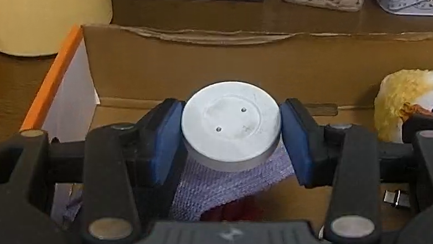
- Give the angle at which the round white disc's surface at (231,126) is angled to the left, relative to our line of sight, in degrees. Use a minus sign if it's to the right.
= -4
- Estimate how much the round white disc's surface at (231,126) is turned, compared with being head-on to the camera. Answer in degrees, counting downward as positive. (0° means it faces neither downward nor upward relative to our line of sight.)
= -32
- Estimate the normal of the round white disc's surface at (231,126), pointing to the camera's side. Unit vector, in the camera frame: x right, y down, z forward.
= [0.03, -0.54, -0.84]
